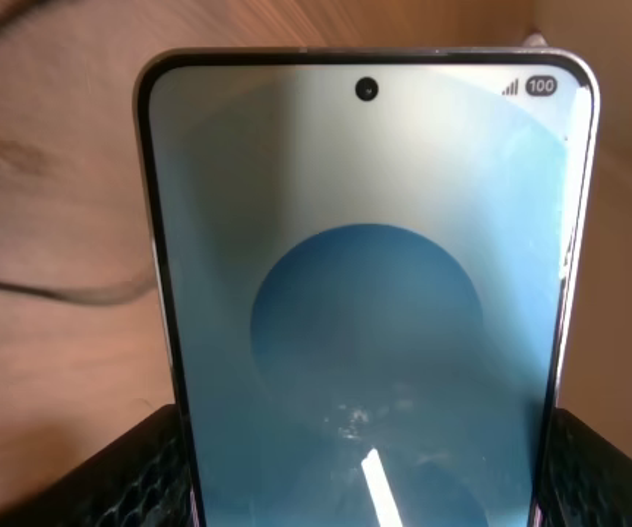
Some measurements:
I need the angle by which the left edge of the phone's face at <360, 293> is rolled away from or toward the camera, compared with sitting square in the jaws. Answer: 0 degrees
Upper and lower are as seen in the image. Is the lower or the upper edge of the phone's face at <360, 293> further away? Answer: lower
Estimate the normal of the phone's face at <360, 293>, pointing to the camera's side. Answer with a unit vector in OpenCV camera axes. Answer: [-0.10, 0.27, -0.96]
